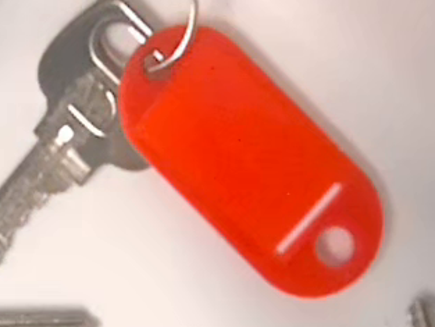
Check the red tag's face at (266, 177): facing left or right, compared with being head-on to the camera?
right
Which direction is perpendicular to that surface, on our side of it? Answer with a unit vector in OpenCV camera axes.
[0.12, 0.06, -0.99]
